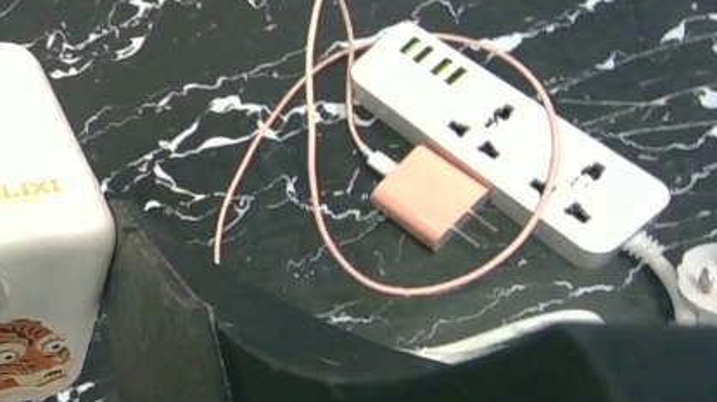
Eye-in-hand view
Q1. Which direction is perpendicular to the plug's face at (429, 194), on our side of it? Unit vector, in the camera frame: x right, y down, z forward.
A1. (-0.09, -0.31, -0.95)

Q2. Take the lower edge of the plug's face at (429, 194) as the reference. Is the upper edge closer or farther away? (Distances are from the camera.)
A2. Farther away

